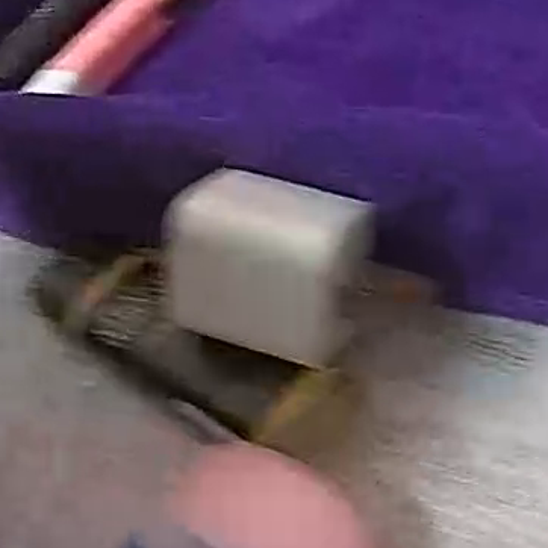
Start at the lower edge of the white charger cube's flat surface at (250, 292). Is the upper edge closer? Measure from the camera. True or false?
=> true
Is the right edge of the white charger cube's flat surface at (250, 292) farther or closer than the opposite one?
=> closer
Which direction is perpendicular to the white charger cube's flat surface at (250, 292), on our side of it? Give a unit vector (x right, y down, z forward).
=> [-0.42, 0.36, -0.83]
